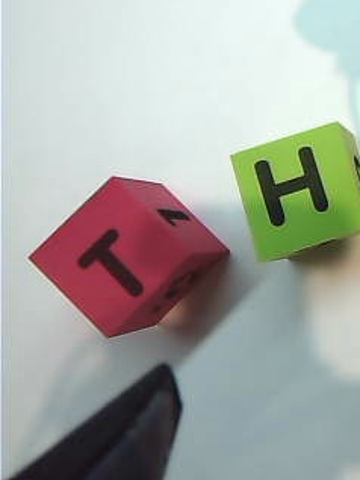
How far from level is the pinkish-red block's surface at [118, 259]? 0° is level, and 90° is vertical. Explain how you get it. Normal (right, down, forward): [-0.36, -0.02, -0.93]
Up: [-0.37, -0.01, -0.93]
Result: 1°
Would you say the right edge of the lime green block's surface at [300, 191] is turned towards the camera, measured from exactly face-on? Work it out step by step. Normal (right, down, forward): [-0.37, -0.01, -0.93]
Result: Yes
